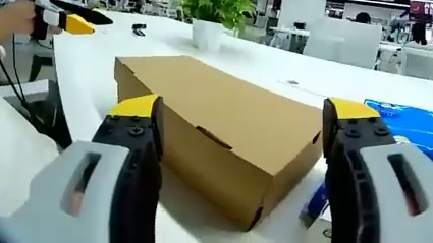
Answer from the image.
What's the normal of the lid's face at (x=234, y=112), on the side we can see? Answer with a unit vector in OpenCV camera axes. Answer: x=0.14, y=-0.85, z=-0.50
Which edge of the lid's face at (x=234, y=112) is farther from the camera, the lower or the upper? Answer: upper
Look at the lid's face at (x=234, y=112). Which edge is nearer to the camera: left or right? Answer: left
